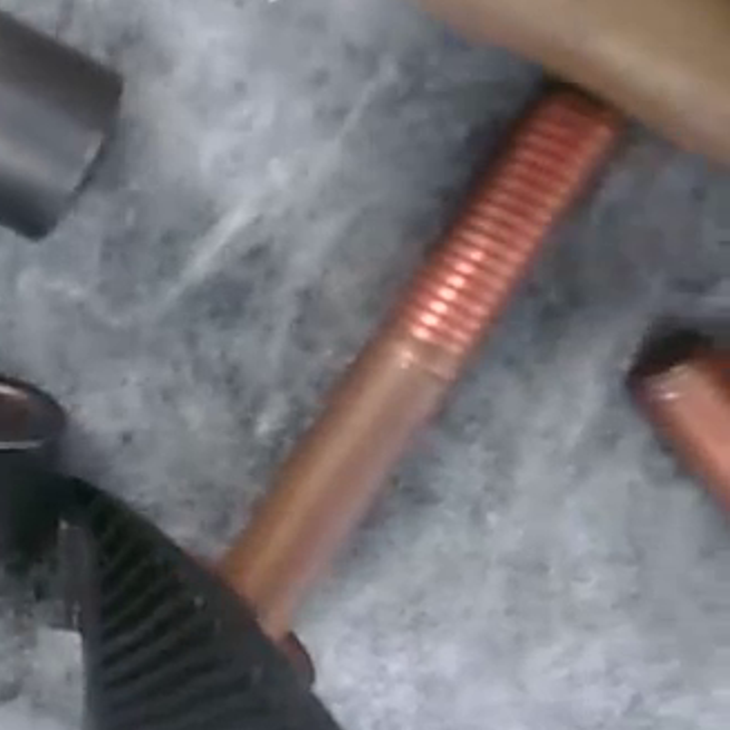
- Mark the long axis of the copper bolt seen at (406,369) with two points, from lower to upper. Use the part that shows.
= (240,613) and (590,99)
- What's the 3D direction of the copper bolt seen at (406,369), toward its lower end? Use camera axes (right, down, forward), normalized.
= x=-0.53, y=0.83, z=0.16
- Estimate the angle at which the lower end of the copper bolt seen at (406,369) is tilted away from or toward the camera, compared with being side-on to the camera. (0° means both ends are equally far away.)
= 9 degrees away
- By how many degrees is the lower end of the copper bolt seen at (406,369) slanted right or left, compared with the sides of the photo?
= 34 degrees left
